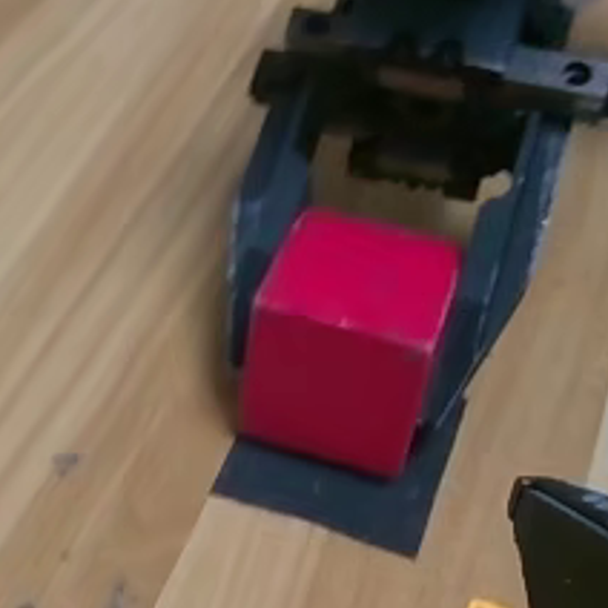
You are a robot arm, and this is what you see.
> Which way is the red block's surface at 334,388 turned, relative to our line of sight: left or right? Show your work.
Normal (right, down, forward): [-0.27, 0.57, -0.78]
Result: left
